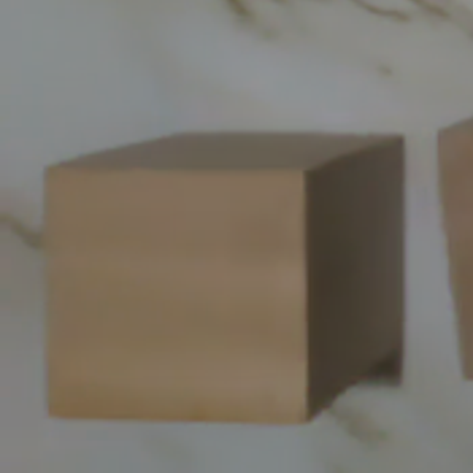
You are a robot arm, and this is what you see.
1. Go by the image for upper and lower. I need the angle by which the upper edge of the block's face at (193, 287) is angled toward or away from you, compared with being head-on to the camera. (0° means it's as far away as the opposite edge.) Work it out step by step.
Normal (right, down, forward): [-0.45, 0.19, -0.87]
Result: 15° toward me
